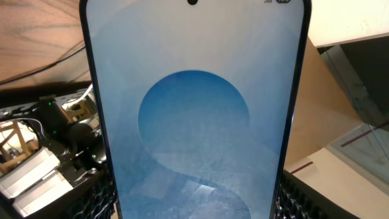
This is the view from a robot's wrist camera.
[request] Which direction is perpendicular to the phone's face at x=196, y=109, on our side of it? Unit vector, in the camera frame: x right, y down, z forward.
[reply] x=-0.04, y=0.32, z=-0.95
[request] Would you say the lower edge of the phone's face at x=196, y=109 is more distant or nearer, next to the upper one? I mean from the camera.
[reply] More distant
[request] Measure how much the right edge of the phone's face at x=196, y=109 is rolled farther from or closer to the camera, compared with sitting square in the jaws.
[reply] Closer by 2°
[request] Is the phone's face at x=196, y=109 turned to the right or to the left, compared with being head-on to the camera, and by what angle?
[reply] Left by 2°
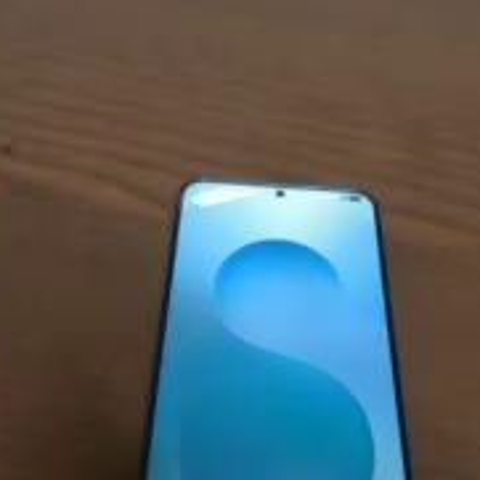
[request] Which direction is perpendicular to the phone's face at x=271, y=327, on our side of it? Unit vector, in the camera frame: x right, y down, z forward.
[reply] x=0.09, y=-0.66, z=-0.75
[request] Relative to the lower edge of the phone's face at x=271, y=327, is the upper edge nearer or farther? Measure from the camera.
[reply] Farther
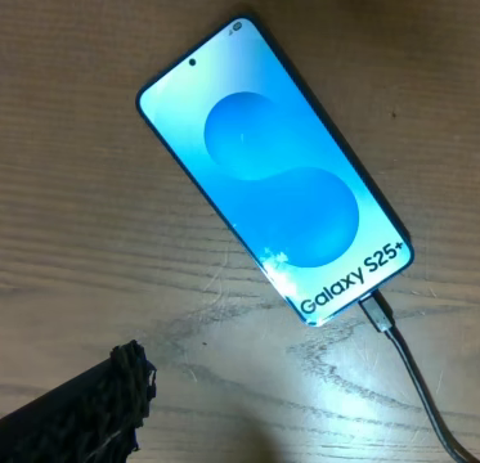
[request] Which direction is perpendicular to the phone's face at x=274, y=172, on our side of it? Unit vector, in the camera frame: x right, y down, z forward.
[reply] x=-0.18, y=0.23, z=-0.96
